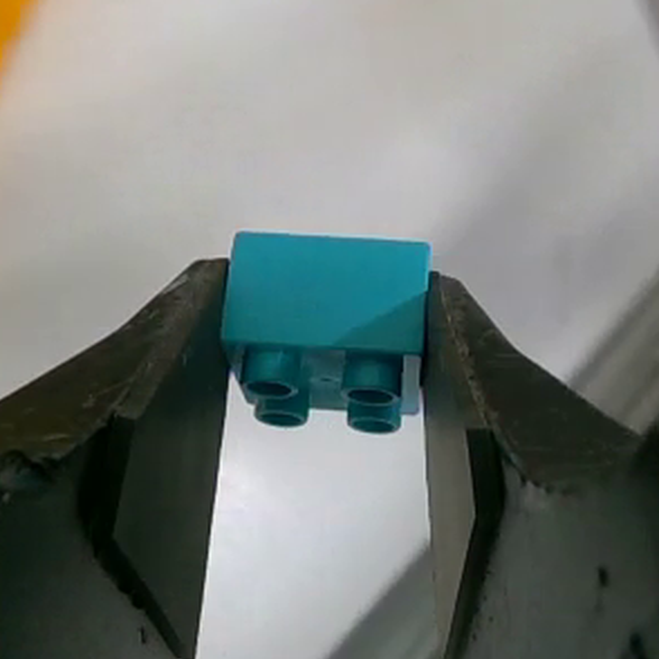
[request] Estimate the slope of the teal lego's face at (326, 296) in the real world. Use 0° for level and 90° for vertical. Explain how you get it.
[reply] Normal (right, down, forward): (-0.06, -0.34, -0.94)
Up: (0.62, -0.05, -0.78)
Result: 45°
